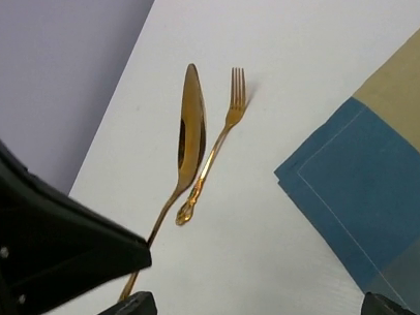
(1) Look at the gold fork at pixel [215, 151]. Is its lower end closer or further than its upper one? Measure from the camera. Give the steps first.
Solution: Ends: lower [179, 225]; upper [252, 73]
Axis, upper to lower (right, down, forward): x=-0.44, y=0.89, z=-0.14
Result: Closer.
